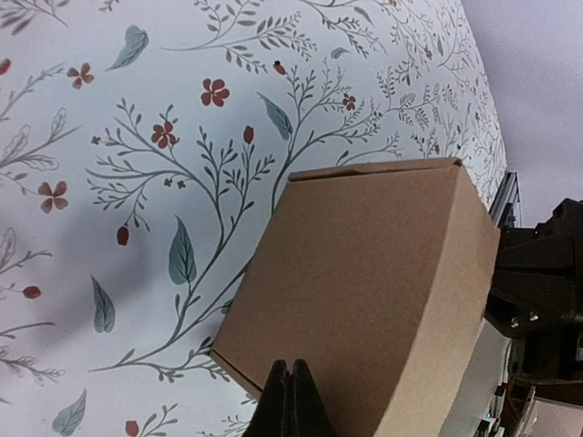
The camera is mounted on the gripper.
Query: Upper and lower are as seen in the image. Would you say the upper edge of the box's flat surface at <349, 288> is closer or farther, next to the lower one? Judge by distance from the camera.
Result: farther
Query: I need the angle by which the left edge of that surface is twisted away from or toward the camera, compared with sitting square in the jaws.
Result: 43 degrees away from the camera
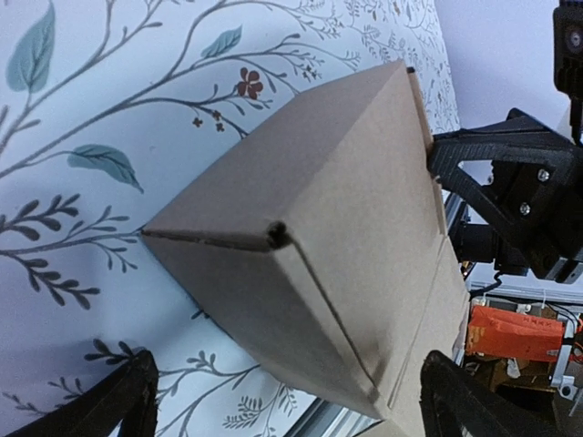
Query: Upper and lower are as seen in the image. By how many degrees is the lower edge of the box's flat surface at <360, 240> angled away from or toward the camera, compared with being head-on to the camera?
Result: 0 degrees
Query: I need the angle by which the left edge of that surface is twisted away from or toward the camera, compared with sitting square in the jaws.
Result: 50 degrees toward the camera
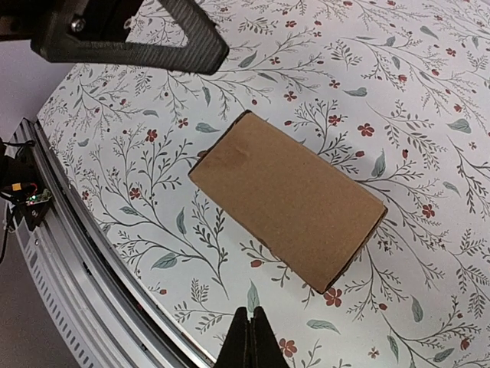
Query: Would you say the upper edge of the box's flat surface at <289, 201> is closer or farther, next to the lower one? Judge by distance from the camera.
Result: farther
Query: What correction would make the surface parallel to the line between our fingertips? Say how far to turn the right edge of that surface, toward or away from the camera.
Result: turn it 13 degrees away from the camera
